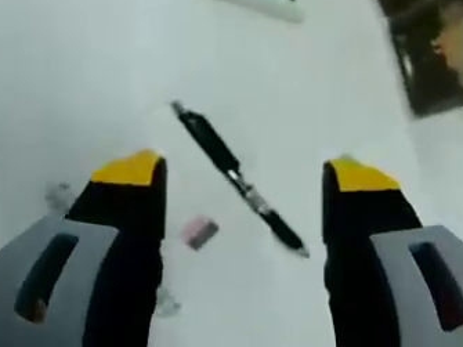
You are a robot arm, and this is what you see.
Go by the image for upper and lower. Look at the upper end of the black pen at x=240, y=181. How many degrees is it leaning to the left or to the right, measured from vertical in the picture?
39° to the left.
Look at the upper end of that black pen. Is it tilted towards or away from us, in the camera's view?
Towards us.
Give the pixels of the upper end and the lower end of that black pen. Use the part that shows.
x=179, y=98 and x=307, y=258
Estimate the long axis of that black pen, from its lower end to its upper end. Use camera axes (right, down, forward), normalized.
(-0.57, -0.77, -0.28)
